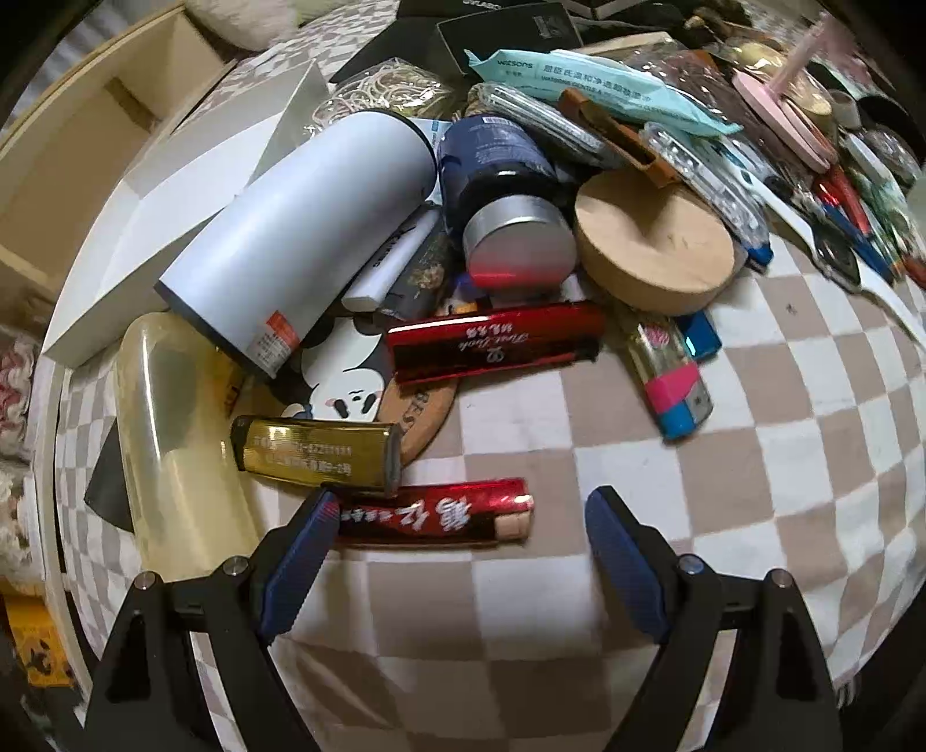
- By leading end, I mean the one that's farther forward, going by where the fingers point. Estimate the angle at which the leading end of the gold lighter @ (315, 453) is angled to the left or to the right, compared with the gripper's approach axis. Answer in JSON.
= {"direction": "left", "degrees": 75}
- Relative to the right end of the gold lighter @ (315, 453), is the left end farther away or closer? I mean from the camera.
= Farther away.
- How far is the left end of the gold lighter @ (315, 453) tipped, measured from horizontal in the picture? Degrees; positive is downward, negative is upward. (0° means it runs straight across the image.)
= -6
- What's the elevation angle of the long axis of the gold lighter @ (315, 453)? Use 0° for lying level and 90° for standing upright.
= 1 degree.
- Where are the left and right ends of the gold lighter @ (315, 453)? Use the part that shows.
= (230, 443) and (401, 460)
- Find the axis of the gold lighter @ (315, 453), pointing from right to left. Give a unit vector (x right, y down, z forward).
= [-0.97, 0.02, 0.24]
